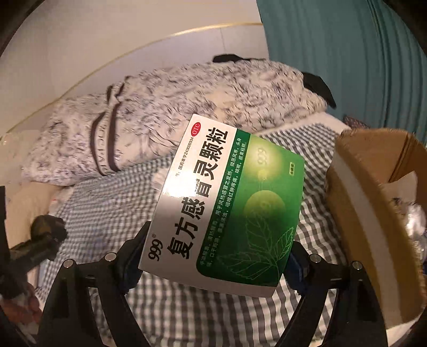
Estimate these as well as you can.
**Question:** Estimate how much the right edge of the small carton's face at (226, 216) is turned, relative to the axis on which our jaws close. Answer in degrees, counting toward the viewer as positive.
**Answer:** -5

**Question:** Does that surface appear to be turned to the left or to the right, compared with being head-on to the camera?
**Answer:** right

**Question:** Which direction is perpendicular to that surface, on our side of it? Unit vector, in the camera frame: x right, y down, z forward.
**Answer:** x=0.10, y=-0.30, z=-0.95

